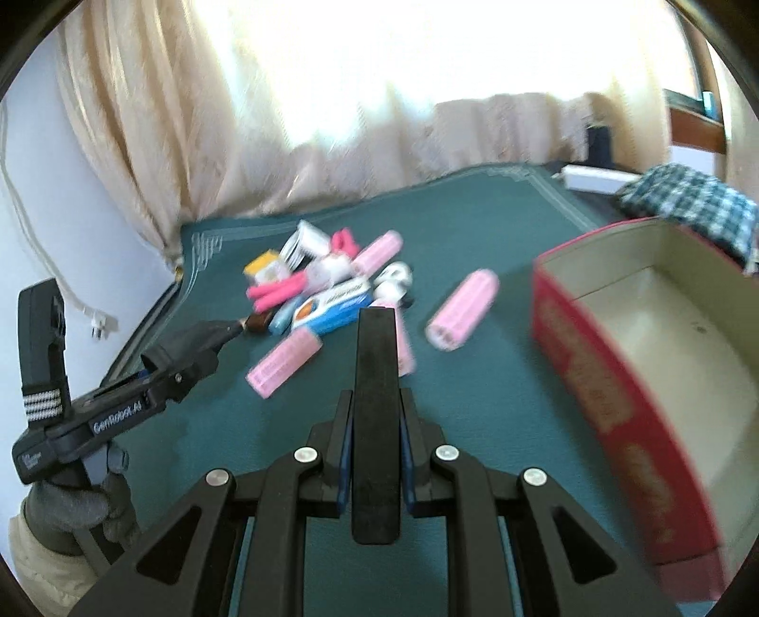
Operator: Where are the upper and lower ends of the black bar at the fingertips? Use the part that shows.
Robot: (379, 308) and (373, 544)
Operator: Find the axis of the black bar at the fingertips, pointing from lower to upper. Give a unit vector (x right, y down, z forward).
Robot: (0.01, -0.77, 0.64)
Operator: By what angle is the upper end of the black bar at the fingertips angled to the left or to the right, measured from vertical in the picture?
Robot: 1 deg to the right
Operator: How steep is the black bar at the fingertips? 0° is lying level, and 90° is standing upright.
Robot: 10 deg
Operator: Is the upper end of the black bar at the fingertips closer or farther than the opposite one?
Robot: Farther
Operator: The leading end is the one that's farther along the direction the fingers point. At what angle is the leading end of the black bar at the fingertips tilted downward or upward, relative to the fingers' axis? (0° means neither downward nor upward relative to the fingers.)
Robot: 38 deg upward
